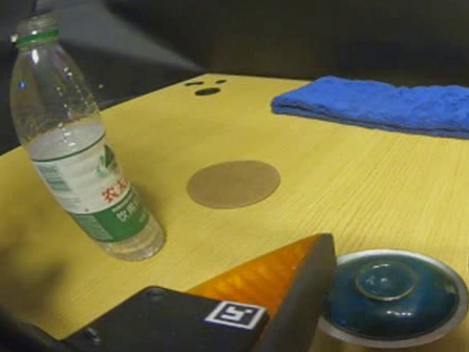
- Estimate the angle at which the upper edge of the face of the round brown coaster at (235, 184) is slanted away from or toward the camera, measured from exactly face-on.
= away from the camera by 54°
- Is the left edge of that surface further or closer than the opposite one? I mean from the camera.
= further
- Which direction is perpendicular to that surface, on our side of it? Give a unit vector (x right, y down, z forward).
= x=-0.21, y=-0.81, z=-0.55
